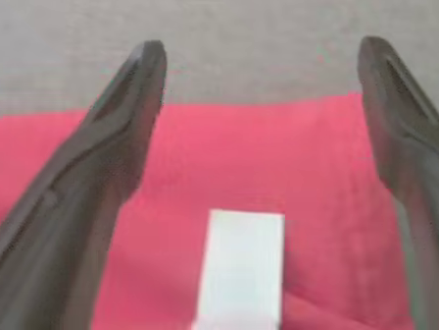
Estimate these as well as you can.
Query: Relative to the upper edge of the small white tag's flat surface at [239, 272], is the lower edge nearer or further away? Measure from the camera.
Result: nearer
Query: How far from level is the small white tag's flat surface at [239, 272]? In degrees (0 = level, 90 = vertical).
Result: 4°
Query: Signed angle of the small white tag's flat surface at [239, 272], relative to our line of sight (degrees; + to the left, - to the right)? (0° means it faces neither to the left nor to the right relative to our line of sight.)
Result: 10
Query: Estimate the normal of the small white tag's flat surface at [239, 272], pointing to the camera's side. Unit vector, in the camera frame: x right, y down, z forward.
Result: [-0.20, -0.43, -0.88]
